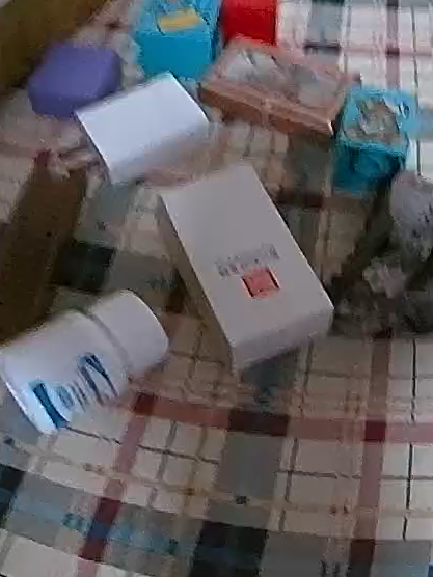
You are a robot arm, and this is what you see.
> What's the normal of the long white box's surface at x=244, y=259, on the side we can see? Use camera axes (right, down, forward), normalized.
(-0.04, -0.47, -0.88)
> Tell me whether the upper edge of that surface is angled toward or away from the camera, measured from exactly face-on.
away
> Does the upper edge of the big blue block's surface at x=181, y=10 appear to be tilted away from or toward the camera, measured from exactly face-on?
away
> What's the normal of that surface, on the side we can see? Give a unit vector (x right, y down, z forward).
(-0.03, -0.47, -0.88)
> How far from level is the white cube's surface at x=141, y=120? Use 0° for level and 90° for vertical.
5°
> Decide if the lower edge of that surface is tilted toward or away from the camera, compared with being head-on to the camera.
toward
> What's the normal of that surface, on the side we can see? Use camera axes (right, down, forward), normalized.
(-0.03, -0.45, -0.89)
